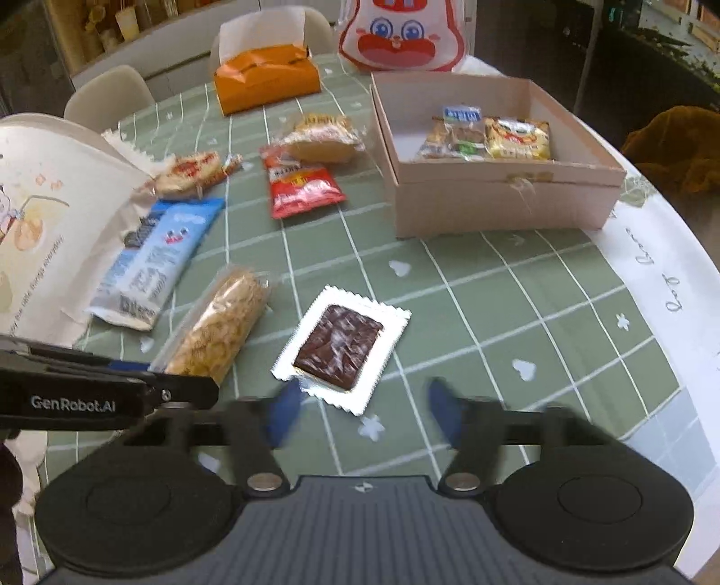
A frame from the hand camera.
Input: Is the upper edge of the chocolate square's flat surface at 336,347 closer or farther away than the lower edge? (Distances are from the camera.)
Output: farther away
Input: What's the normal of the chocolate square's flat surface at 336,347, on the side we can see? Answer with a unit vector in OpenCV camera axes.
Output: x=-0.02, y=-0.61, z=-0.79
